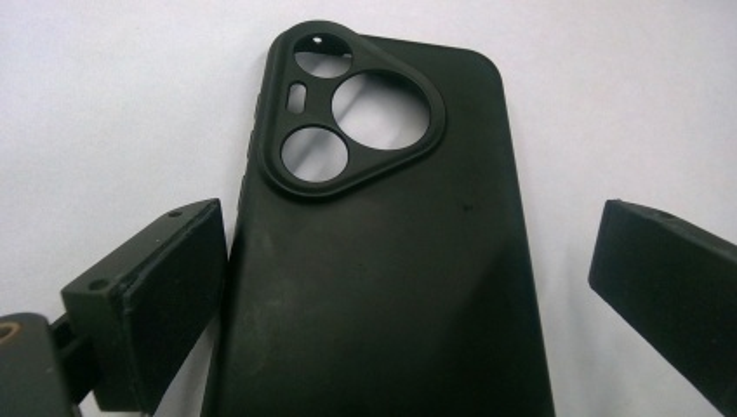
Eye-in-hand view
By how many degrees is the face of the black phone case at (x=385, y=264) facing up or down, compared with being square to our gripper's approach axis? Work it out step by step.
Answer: Normal (right, down, forward): (0.14, -0.39, -0.91)
Fingers: (0.00, -0.30, 0.95)
Result: up by 41°
